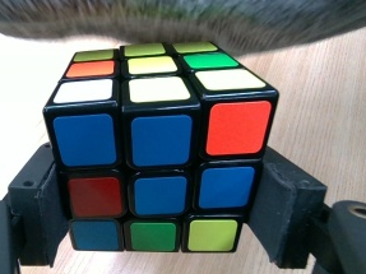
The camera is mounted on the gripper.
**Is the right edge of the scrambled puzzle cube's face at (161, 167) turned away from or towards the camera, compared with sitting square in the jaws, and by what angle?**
towards the camera by 1°

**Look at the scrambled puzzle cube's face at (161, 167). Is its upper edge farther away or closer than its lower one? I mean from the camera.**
closer

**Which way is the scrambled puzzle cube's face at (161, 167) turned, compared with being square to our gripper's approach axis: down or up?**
down

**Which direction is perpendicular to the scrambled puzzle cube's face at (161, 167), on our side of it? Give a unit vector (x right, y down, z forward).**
x=0.16, y=0.45, z=-0.88

